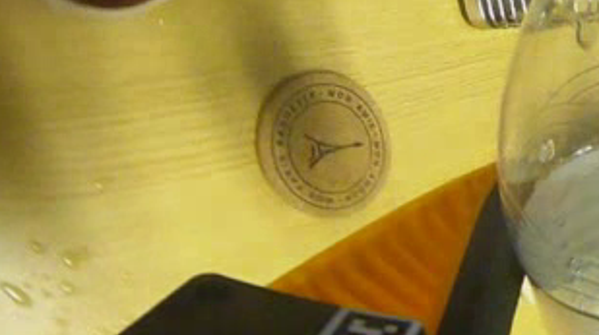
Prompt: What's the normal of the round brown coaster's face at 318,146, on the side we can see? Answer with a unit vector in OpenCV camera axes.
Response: x=0.54, y=0.09, z=-0.84

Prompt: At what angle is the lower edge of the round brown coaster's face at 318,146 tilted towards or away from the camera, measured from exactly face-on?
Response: away by 4 deg

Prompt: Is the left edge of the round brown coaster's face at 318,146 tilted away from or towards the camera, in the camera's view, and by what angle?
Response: towards by 35 deg

